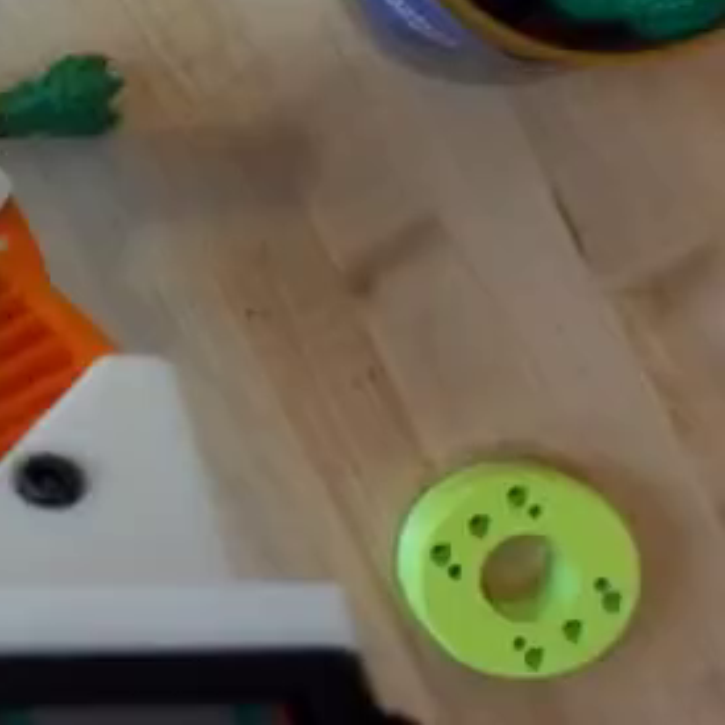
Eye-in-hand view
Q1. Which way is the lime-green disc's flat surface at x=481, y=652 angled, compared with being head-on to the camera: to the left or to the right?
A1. right

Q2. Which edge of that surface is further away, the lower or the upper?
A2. lower

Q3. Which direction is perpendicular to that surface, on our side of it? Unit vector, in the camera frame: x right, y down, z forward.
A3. x=0.36, y=0.16, z=-0.92

